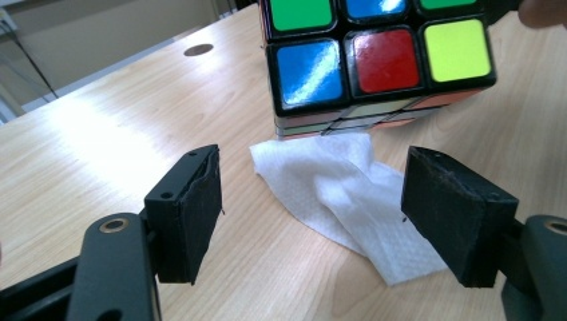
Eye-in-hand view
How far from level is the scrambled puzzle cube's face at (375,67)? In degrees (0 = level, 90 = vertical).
49 degrees
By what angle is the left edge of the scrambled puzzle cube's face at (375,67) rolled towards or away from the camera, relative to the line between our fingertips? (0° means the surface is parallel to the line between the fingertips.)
away from the camera by 1 degree
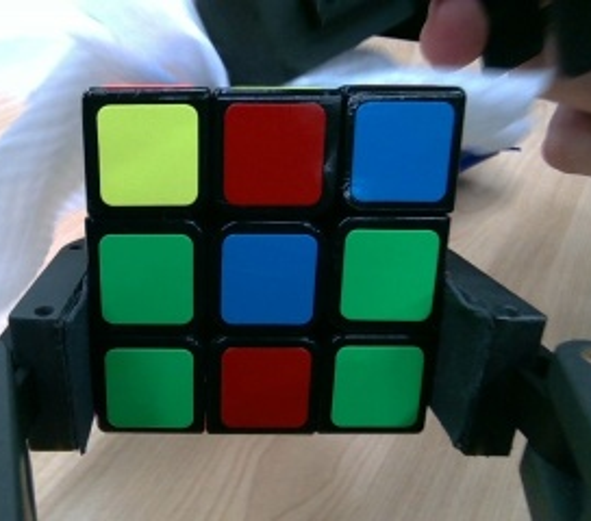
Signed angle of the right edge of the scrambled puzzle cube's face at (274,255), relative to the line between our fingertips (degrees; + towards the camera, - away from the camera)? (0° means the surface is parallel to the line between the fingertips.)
2
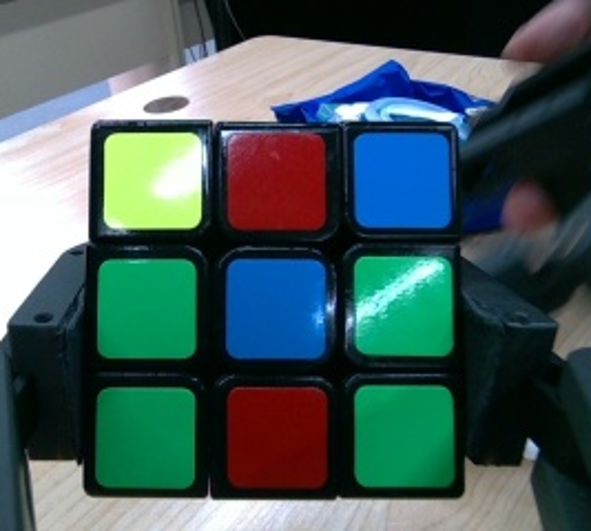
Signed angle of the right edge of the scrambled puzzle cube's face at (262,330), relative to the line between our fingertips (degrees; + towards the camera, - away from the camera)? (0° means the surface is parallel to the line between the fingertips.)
2
